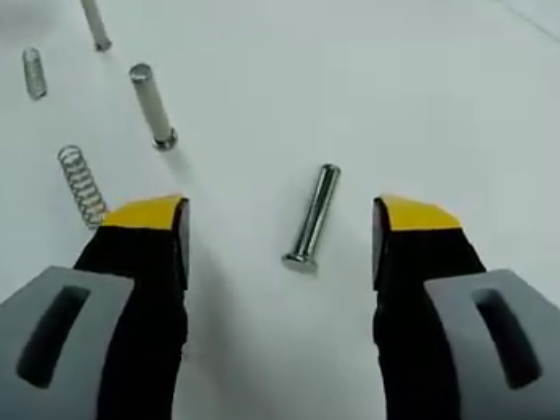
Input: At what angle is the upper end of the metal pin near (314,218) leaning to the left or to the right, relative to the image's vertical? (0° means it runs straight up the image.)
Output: right by 19°
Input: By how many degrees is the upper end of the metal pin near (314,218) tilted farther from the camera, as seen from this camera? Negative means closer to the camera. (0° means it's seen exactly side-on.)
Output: 19
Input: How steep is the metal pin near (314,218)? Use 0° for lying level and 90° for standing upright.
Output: 5°
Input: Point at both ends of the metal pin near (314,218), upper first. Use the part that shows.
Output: (331,164) and (296,270)
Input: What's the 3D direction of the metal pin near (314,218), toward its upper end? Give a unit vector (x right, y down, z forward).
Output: (0.34, -0.89, 0.31)
